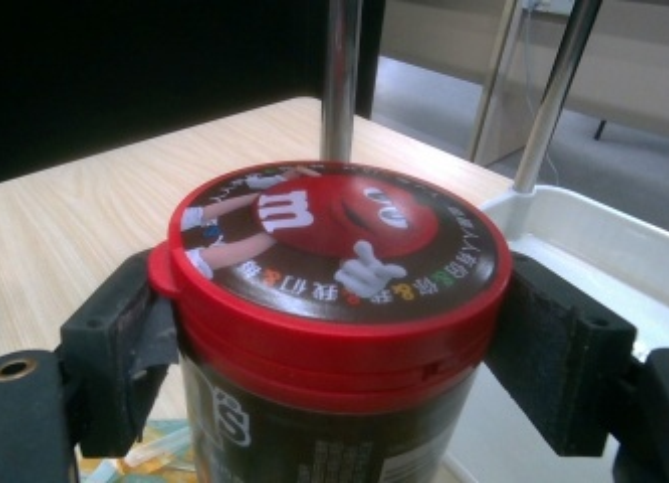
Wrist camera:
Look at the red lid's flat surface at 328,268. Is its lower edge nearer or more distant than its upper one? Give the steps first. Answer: Normal (right, down, forward): (0.12, -0.81, -0.57)
Result: Nearer
